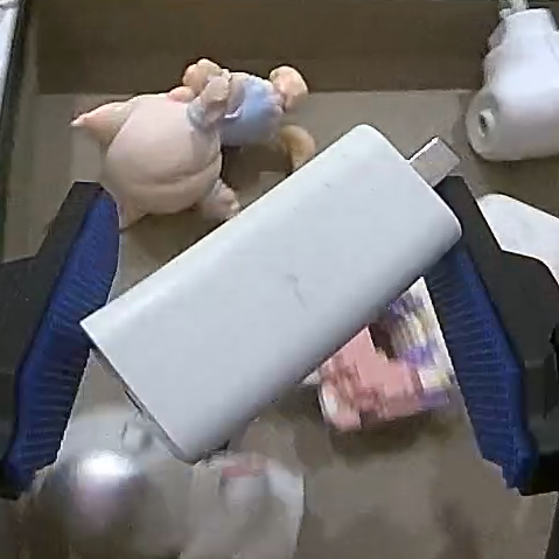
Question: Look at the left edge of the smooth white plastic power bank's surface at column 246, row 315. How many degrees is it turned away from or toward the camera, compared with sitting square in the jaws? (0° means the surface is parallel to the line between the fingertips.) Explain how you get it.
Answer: Normal (right, down, forward): (0.27, -0.26, -0.93)
Line between the fingertips: (1.00, 0.00, 0.04)
Result: toward the camera by 14°

